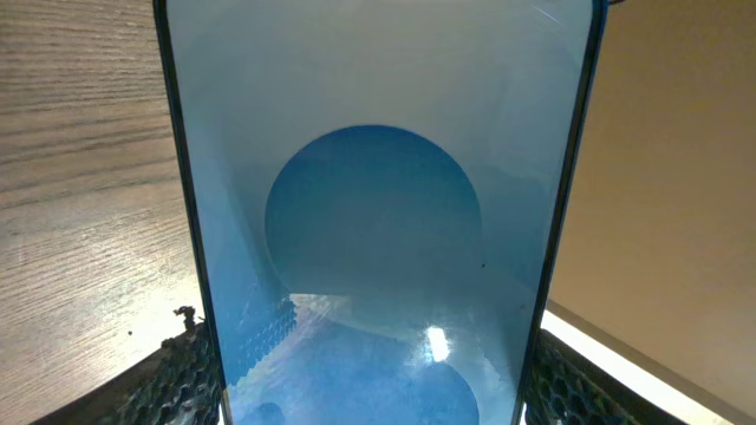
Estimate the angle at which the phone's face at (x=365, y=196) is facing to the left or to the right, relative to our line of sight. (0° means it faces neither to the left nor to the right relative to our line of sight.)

3° left

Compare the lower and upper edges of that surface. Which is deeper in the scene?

Lower

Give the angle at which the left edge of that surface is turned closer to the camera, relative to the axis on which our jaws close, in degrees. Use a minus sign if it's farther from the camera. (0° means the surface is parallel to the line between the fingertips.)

-1

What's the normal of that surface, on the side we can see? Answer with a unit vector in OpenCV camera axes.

[-0.02, 0.30, -0.95]

